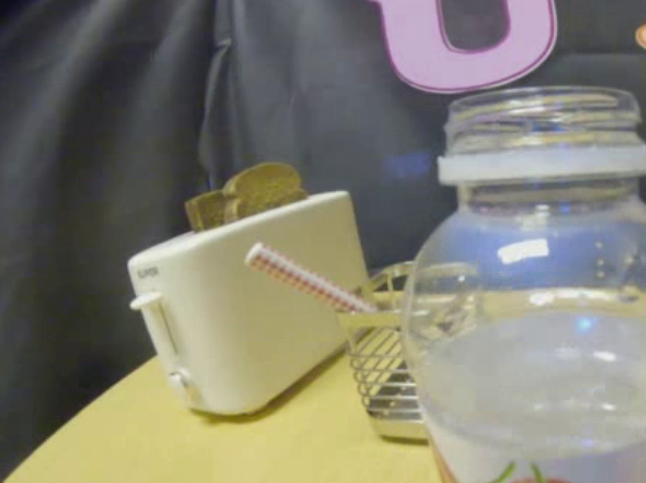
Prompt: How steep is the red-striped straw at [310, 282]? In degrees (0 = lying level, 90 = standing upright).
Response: 47°

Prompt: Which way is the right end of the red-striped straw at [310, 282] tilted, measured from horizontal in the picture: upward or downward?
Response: downward

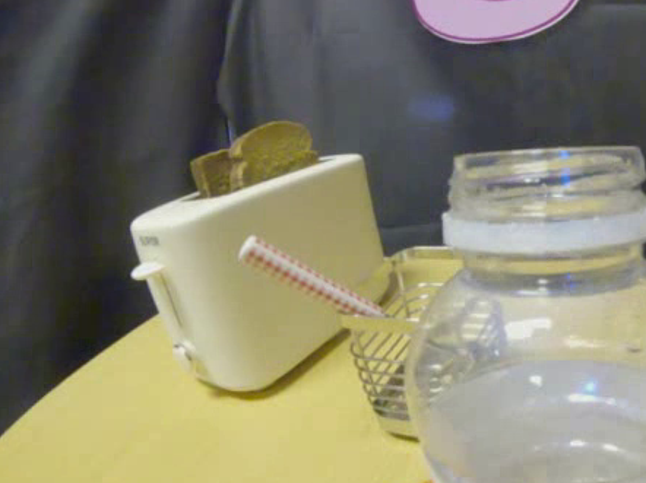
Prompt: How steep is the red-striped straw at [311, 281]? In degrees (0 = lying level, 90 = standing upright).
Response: 47°

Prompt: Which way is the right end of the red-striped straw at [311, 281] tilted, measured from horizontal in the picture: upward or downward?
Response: downward

